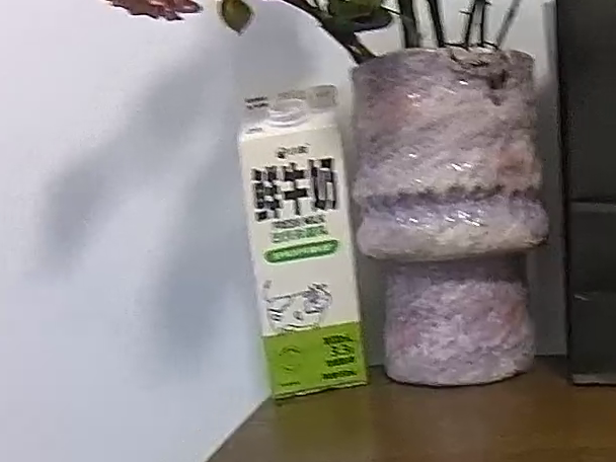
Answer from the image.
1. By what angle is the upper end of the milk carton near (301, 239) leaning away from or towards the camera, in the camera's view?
Towards the camera by 2°
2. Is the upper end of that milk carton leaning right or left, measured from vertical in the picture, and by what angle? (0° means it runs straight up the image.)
Left by 5°
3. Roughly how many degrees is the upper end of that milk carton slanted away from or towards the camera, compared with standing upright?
Away from the camera by 2°
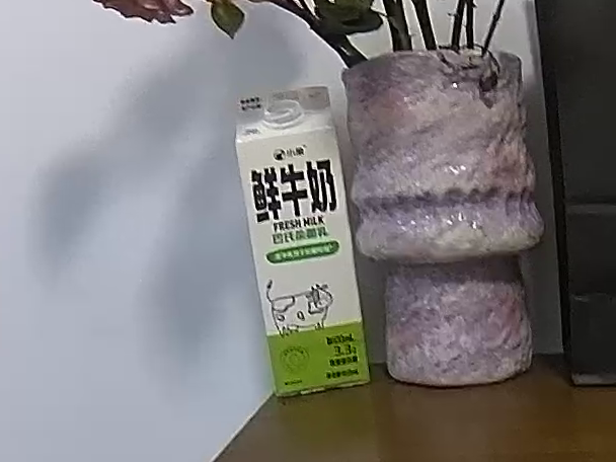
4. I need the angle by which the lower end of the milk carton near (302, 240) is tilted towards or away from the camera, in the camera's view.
Away from the camera by 3°
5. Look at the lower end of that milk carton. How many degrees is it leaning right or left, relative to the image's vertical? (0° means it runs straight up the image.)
Right by 9°
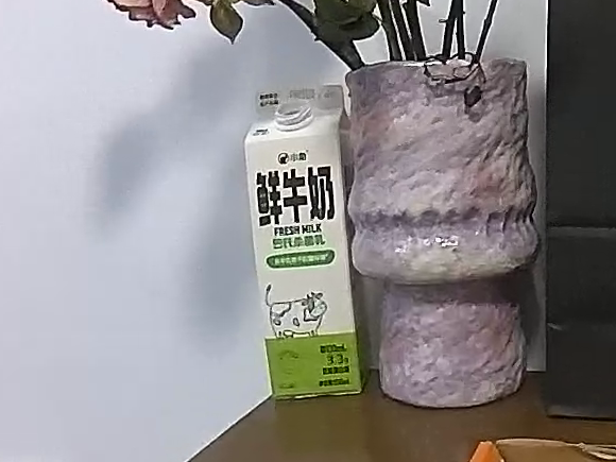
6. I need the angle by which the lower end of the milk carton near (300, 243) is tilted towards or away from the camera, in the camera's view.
Away from the camera by 6°
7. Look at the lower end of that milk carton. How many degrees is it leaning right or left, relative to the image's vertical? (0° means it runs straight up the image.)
Right by 4°
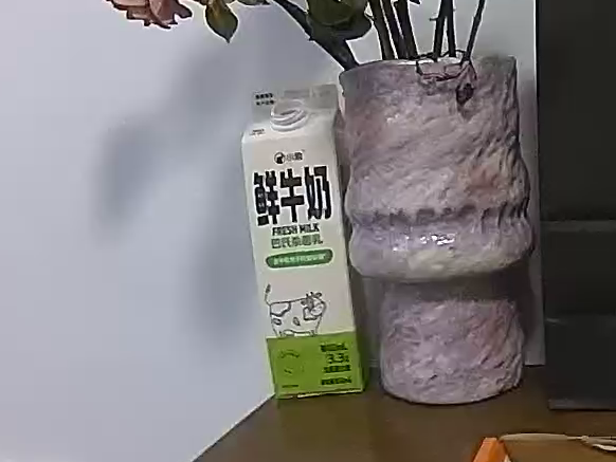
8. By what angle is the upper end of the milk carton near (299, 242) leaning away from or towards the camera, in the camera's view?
Towards the camera by 7°
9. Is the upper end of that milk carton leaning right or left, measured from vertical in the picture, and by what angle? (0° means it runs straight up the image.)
Left by 5°
